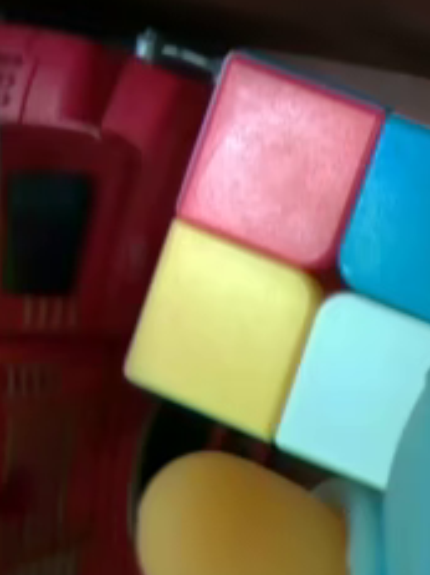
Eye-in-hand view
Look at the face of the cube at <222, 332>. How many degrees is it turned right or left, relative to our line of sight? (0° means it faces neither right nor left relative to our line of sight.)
Left by 29 deg
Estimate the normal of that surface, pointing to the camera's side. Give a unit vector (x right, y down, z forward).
(-0.49, -0.03, -0.87)
